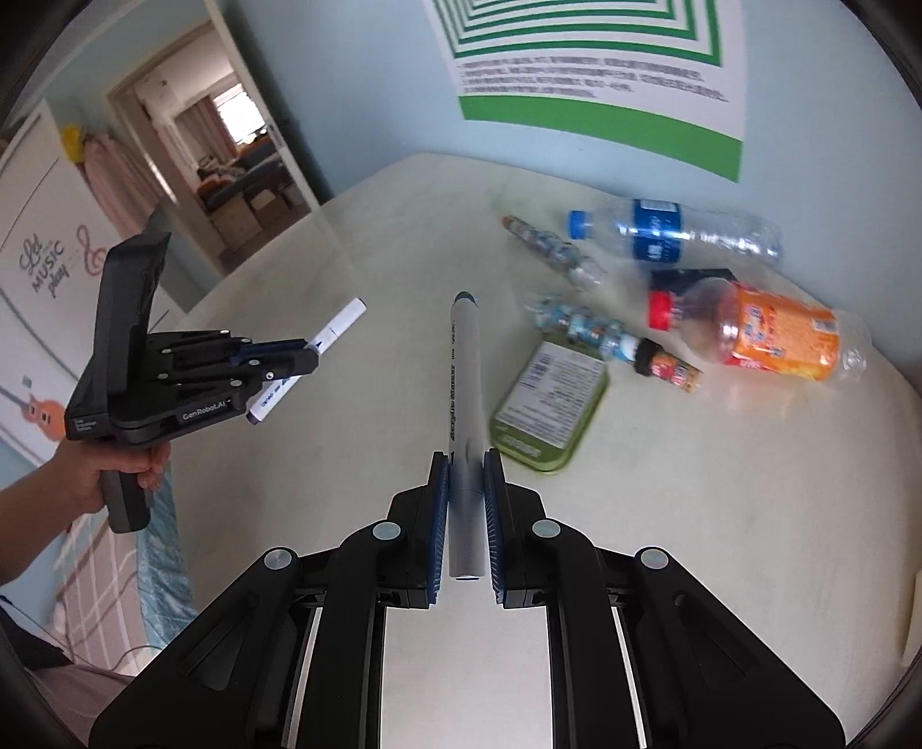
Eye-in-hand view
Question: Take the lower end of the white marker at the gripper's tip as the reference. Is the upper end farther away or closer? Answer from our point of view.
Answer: Farther away.

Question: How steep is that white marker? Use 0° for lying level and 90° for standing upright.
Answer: 4°.

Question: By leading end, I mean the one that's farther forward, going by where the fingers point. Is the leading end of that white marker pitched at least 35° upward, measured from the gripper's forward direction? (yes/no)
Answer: Yes.

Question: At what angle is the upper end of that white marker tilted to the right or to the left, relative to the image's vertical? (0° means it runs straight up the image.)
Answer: 0°.

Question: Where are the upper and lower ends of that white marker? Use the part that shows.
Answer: column 466, row 292 and column 466, row 579

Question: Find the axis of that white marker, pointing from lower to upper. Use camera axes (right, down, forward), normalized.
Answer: (0.01, -0.85, 0.53)

